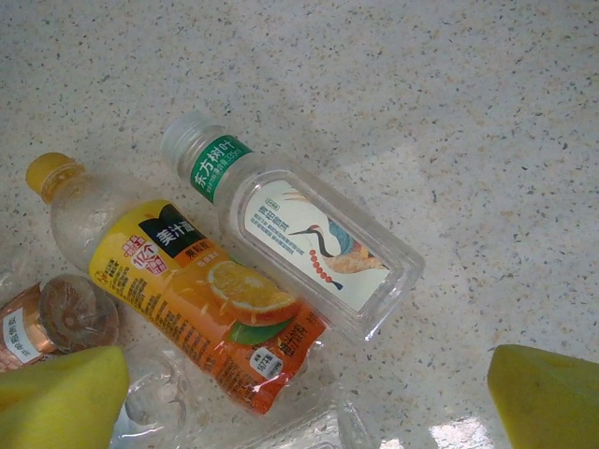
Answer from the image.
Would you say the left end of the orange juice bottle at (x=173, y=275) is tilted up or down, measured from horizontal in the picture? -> up
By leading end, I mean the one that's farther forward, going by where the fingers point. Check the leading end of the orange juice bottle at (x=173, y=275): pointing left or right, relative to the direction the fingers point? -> left
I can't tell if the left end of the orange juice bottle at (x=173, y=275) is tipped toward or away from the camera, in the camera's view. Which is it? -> away
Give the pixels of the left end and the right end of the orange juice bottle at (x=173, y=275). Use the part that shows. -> (x=35, y=160) and (x=294, y=375)
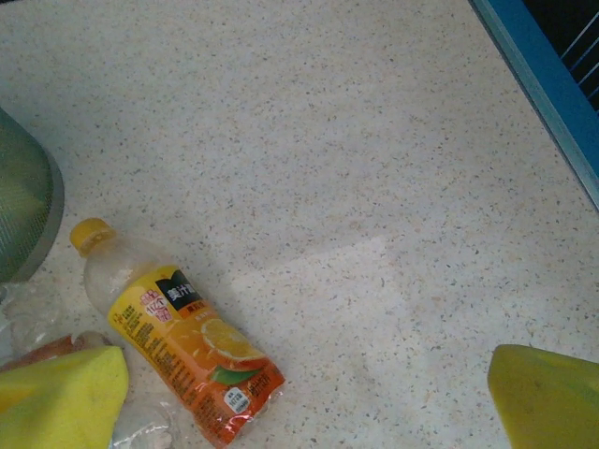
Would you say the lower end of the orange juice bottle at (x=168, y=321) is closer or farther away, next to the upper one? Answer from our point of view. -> closer
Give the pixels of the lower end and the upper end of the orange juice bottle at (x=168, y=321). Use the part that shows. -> (x=256, y=414) and (x=77, y=224)
